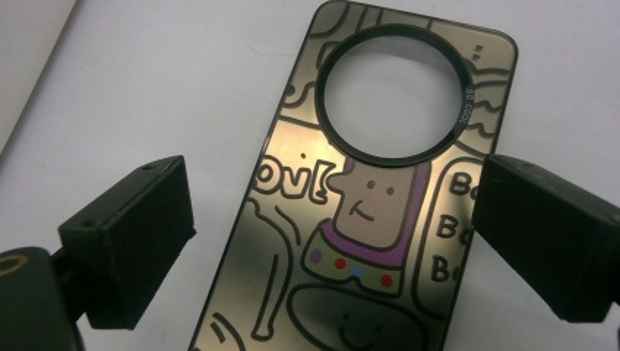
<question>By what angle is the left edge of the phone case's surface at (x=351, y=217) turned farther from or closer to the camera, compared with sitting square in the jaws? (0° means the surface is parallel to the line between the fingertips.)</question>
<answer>Farther from the camera by 9°.</answer>
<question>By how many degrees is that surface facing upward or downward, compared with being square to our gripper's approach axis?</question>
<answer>Upward by 30°.</answer>
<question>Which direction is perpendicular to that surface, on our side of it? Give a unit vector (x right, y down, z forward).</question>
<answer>[-0.14, -0.21, -0.97]</answer>
